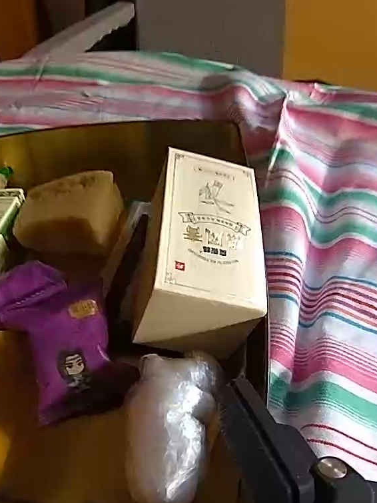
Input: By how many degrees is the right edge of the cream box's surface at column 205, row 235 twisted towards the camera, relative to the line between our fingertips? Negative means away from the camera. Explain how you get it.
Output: Normal (right, down, forward): x=0.28, y=-0.60, z=-0.75
Line between the fingertips: x=0.97, y=0.01, z=0.23
Result: -6
